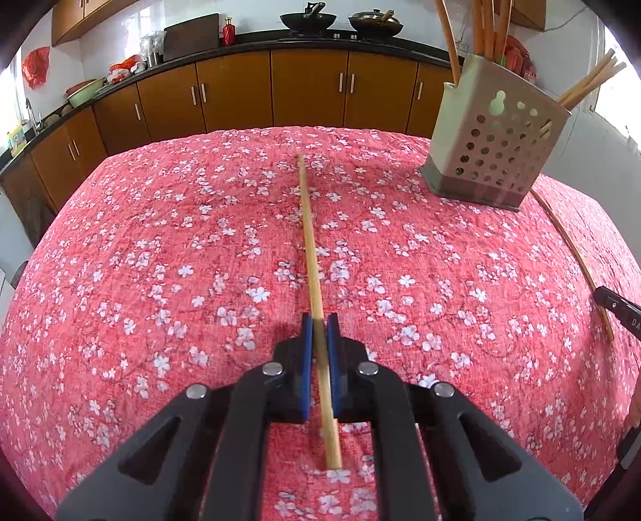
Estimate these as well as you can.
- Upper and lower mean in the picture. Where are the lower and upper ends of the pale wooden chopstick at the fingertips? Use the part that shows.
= (x=335, y=469) and (x=301, y=153)
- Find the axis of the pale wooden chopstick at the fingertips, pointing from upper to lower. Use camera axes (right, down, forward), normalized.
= x=0.10, y=0.78, z=-0.62
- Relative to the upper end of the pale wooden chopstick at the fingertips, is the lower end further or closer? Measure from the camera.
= Closer.
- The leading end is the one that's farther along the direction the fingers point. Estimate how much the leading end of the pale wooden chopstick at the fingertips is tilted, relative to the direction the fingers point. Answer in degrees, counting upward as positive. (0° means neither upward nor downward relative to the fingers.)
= 36
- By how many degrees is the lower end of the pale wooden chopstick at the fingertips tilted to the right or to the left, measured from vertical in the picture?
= 6° to the right.
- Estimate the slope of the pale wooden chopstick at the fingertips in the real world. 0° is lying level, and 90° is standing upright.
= 0°.
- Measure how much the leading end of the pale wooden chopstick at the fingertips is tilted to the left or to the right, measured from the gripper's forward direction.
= 7° to the left.
